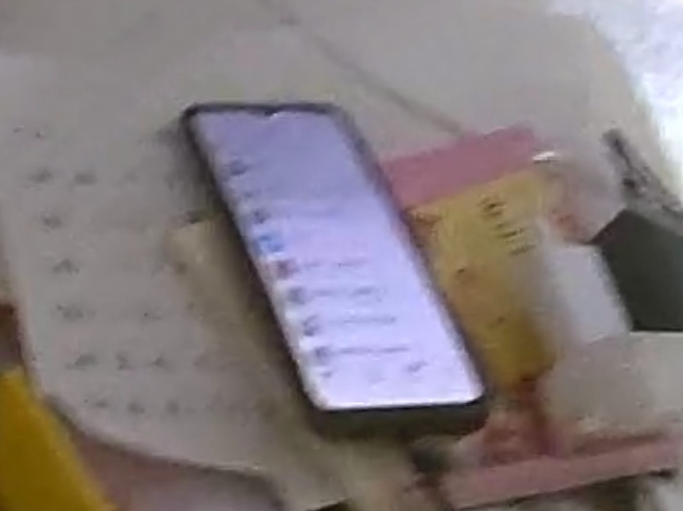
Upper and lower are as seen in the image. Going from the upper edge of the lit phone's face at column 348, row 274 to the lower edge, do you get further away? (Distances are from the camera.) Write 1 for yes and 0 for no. 0
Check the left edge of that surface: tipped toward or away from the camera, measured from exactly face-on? Toward the camera
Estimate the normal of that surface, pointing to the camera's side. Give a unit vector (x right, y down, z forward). x=0.28, y=-0.69, z=-0.66
